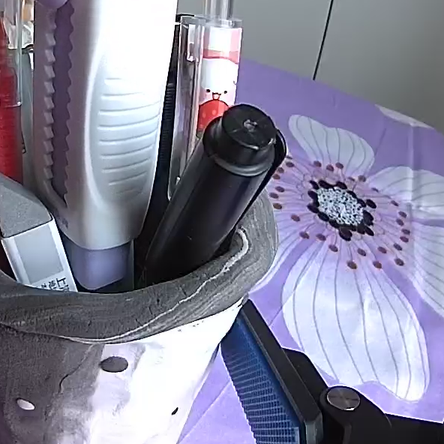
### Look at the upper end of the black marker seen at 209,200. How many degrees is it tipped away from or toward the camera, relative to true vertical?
toward the camera by 9 degrees

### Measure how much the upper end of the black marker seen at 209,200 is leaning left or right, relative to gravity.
right by 13 degrees

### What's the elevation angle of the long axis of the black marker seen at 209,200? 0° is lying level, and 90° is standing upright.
74 degrees

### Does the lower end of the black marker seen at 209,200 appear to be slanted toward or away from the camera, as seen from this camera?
away from the camera

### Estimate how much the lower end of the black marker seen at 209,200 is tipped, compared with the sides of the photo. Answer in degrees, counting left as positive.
32

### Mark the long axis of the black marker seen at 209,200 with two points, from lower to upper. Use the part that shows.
152,287 and 262,110

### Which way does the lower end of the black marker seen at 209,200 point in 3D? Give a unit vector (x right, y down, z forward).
x=-0.41, y=0.59, z=0.69

